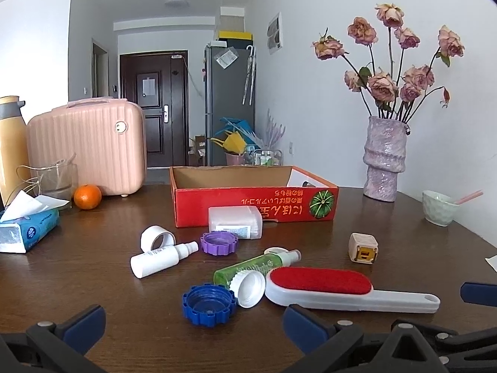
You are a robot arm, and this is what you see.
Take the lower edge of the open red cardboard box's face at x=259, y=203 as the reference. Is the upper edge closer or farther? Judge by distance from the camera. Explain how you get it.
Normal (right, down, forward): x=0.28, y=0.30, z=-0.91
Result: closer

